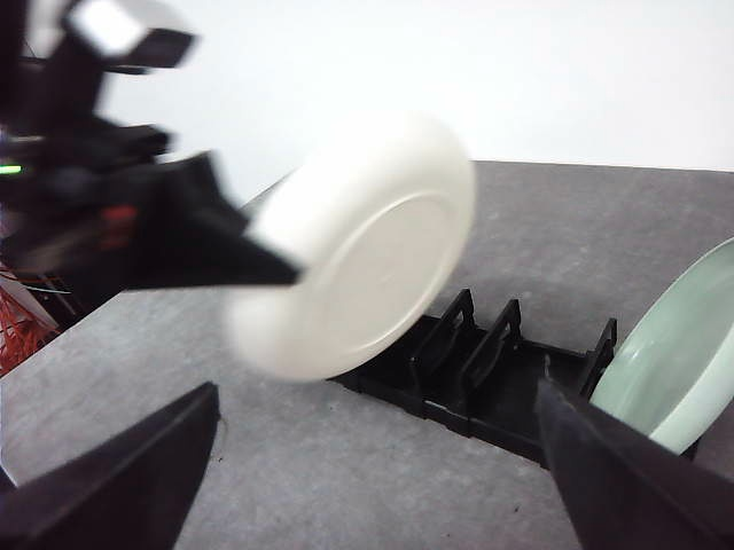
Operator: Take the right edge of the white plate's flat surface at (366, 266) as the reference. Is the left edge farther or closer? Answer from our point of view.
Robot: closer
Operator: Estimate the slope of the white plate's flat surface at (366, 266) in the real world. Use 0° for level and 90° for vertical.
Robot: 73 degrees
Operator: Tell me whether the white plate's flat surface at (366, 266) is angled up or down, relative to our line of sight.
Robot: down
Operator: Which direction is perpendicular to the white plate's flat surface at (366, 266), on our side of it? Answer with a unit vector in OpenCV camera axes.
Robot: [0.65, 0.51, -0.56]
